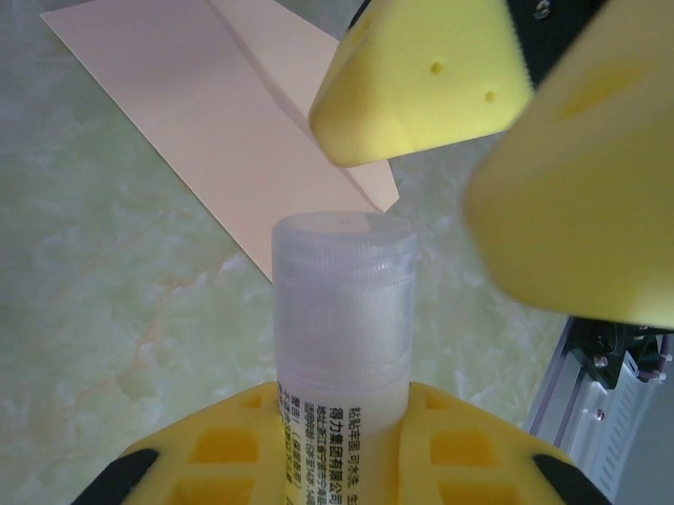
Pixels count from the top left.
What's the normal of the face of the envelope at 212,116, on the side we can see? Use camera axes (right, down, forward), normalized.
[0.50, -0.26, -0.83]
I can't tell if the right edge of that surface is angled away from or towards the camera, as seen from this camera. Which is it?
away
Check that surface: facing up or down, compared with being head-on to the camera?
up
